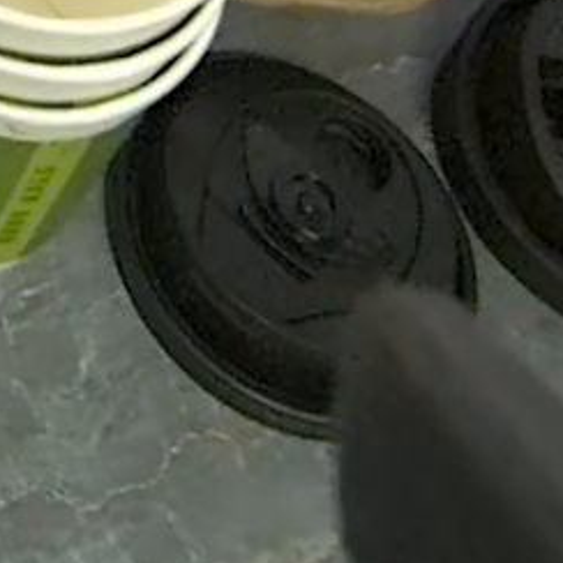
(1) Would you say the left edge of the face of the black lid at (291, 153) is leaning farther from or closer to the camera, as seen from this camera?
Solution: Closer to the camera.
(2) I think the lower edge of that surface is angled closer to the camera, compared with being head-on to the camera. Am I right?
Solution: Yes.
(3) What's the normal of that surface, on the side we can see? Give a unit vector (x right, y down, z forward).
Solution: x=0.34, y=-0.43, z=-0.84
